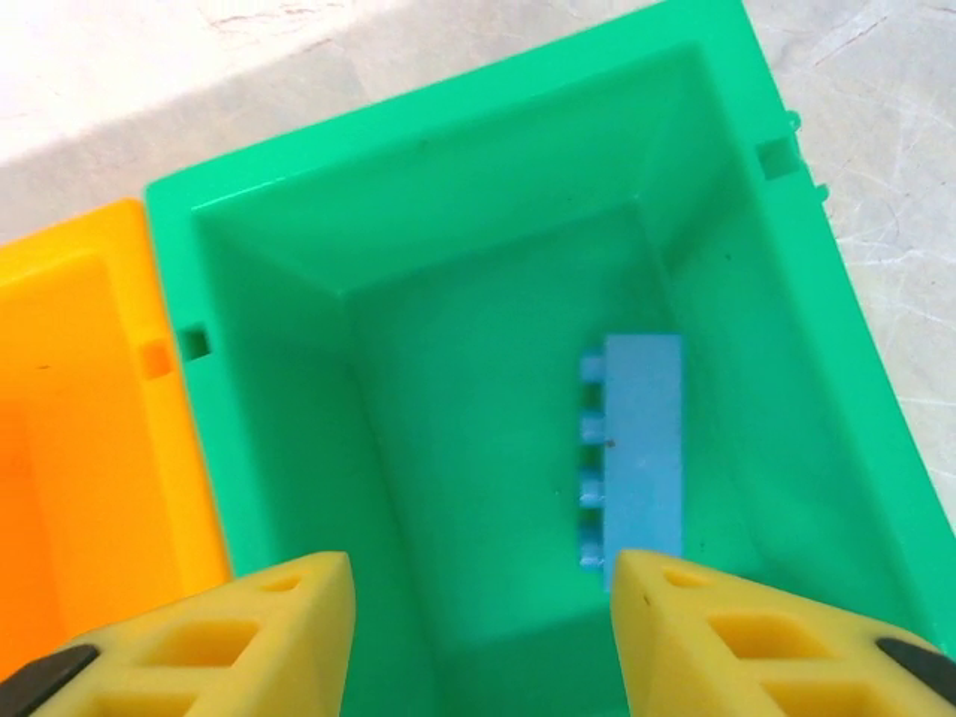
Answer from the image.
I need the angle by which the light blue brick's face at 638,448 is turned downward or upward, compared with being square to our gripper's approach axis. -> 32 deg up
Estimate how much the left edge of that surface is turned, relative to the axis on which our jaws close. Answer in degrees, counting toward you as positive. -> -5
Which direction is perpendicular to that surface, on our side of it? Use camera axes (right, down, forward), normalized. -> (-0.09, -0.09, -0.99)
